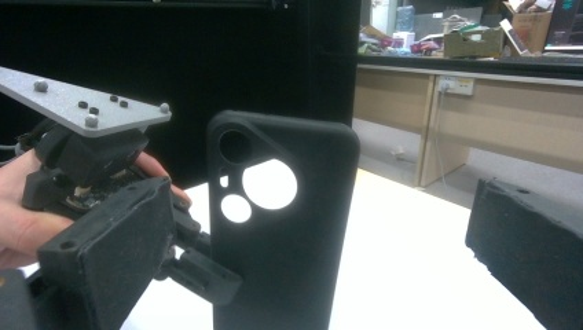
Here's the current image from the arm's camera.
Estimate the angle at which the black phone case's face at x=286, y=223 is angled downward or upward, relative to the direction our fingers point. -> 4 degrees down
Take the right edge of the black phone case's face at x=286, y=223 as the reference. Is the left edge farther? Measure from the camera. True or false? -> true
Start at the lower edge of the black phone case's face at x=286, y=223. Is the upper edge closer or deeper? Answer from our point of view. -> closer
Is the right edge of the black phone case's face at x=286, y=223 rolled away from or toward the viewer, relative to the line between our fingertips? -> toward
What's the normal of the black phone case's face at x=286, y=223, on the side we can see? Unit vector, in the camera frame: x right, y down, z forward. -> (-0.19, 0.35, -0.92)
